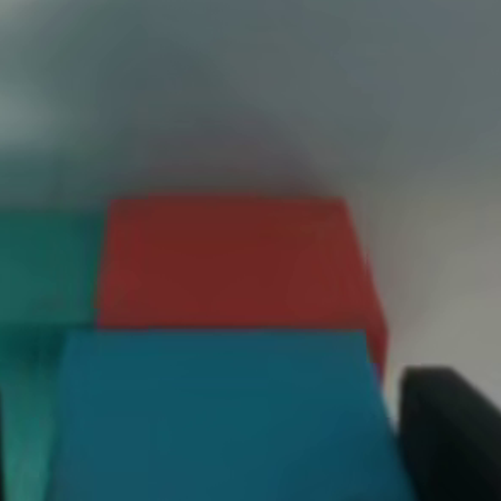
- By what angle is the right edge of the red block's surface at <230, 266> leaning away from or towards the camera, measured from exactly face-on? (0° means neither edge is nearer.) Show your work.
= Normal (right, down, forward): (0.03, -0.87, -0.49)
Result: away by 3°
